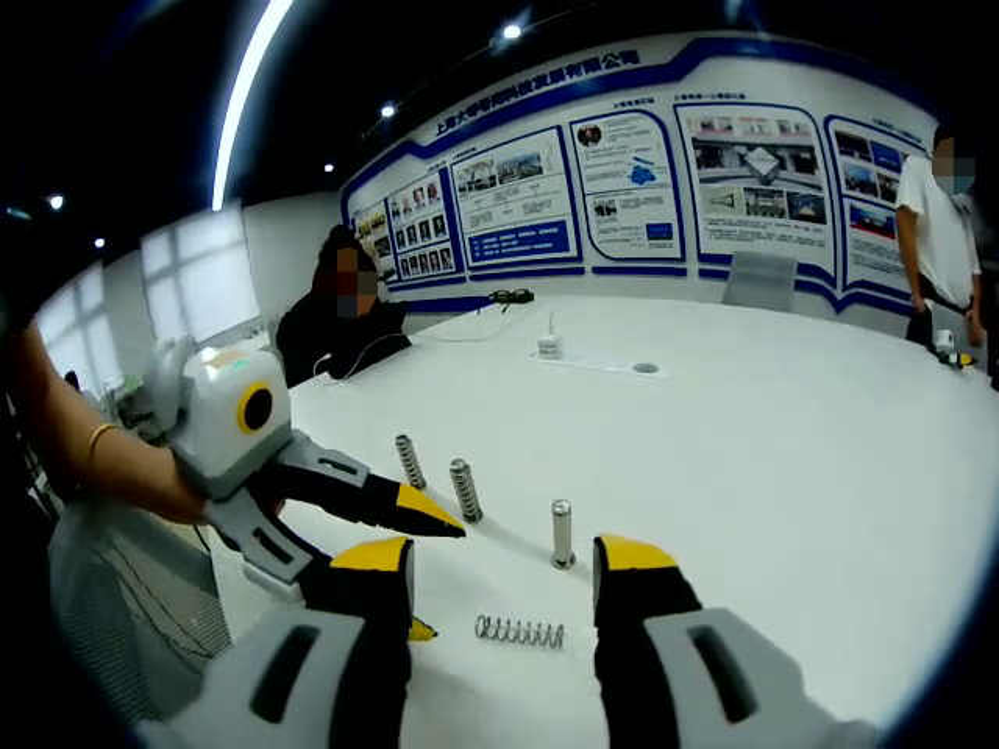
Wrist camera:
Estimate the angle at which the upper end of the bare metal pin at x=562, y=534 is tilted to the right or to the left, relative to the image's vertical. 0°
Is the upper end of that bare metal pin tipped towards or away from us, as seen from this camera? towards us
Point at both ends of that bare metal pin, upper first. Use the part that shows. x=562, y=499 and x=562, y=569
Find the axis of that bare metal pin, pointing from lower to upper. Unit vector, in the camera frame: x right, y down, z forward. [-0.13, -0.92, -0.38]
